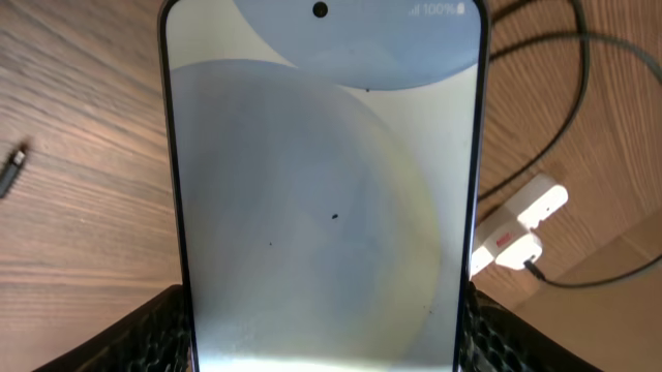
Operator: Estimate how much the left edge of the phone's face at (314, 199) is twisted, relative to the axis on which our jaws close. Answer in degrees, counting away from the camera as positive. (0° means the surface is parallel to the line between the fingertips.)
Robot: 2
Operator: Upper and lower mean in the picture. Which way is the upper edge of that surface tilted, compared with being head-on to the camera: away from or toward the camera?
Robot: Toward
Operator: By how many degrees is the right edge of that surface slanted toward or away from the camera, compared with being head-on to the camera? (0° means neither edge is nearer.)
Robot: Toward by 5 degrees
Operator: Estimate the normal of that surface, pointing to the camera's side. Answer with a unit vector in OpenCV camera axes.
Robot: x=-0.04, y=0.21, z=-0.98
